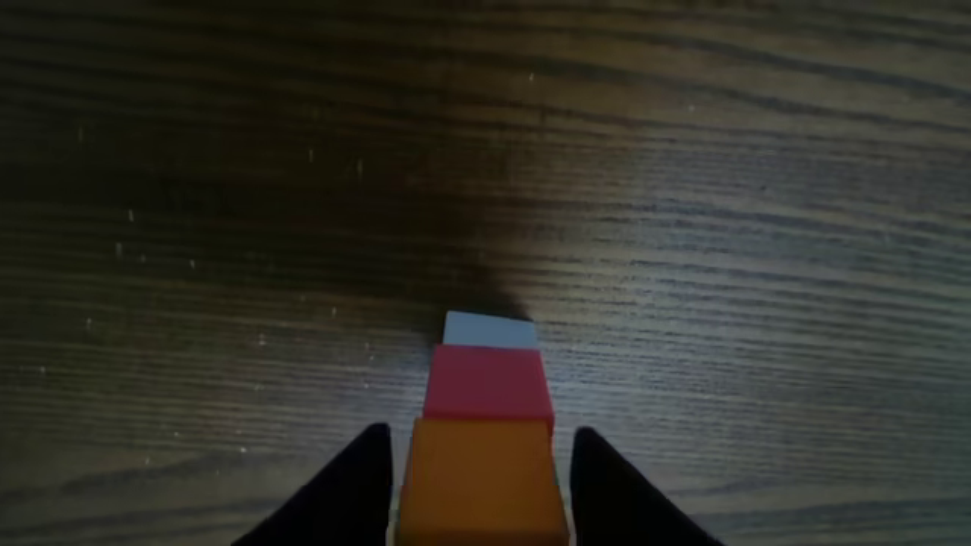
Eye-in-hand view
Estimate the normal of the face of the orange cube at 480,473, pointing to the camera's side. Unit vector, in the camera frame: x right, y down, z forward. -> (0.05, -0.93, -0.37)
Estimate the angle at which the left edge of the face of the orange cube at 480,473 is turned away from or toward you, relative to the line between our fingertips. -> 3° toward
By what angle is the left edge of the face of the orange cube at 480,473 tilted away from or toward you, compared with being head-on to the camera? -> 4° toward
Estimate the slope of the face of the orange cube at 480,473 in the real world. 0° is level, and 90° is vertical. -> 87°
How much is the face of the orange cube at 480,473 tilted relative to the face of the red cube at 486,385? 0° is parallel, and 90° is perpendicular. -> 2°
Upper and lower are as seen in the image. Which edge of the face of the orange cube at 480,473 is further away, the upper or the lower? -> upper
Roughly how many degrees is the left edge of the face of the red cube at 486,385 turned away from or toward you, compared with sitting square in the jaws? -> 3° toward
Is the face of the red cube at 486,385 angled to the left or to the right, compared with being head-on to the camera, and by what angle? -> 6° right
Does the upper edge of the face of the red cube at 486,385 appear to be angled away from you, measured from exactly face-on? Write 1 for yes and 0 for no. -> 1
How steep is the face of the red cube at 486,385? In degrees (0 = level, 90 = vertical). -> 89°
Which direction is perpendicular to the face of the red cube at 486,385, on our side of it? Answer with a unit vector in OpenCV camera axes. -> (0.05, -0.94, -0.33)
